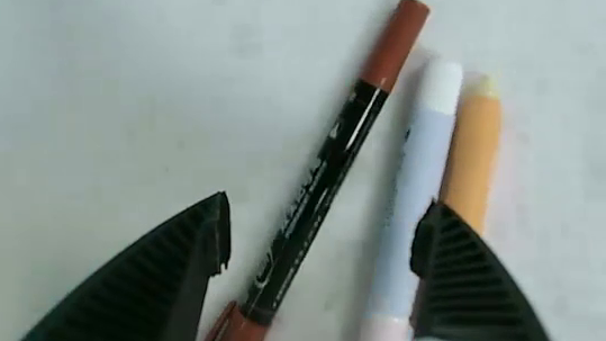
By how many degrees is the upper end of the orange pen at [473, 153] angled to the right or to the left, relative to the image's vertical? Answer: 10° right
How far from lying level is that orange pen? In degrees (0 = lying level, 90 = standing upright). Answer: 3°
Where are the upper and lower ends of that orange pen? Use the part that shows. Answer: [487, 77] and [459, 229]
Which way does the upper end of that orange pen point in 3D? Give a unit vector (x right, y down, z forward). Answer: (0.17, -0.98, -0.09)
